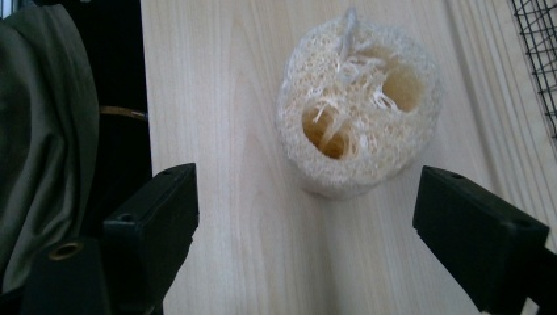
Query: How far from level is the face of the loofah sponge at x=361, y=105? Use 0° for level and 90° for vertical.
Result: 13 degrees
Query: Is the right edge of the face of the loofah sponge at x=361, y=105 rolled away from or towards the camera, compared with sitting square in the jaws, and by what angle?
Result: towards the camera by 2 degrees
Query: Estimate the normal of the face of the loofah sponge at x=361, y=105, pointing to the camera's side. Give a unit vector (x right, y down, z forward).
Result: [-0.03, 0.05, -1.00]
